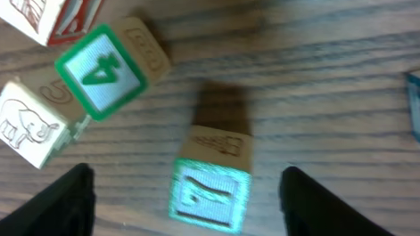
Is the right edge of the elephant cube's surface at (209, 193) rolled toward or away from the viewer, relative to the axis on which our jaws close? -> Toward.
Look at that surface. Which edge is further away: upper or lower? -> Lower.
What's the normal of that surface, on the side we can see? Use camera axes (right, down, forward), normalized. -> [-0.15, 0.36, -0.92]
